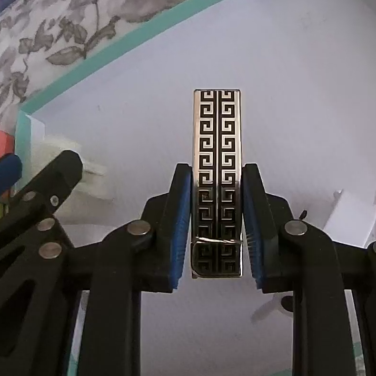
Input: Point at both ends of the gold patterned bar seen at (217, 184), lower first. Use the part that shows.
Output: (216, 277) and (218, 90)
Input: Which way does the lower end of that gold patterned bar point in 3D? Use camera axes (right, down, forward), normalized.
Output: x=-0.03, y=1.00, z=-0.07
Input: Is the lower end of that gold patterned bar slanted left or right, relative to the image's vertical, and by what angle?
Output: Left by 1°.
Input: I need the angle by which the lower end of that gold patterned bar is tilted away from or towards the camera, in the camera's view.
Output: Towards by 5°.
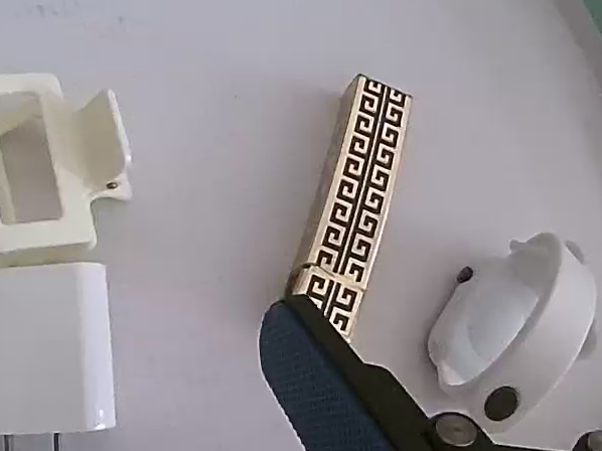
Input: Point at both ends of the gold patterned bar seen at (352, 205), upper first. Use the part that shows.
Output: (384, 79) and (310, 329)
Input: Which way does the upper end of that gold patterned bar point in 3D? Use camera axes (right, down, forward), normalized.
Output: x=0.31, y=-0.88, z=0.36
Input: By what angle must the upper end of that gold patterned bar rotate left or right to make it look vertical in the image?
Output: Turn it left by 16°.
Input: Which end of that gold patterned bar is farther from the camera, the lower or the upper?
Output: Upper.
